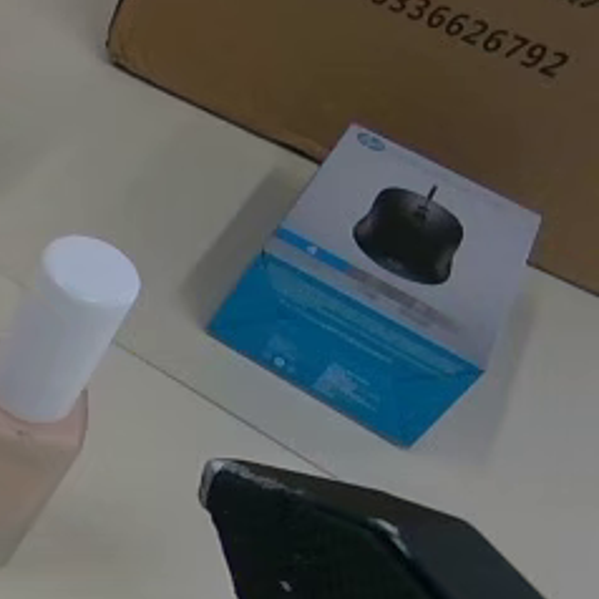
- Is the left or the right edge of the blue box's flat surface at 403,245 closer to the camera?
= the left edge
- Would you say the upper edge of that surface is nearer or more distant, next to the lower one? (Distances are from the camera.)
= more distant
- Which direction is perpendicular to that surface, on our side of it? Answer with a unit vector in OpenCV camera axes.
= [0.48, -0.67, -0.56]
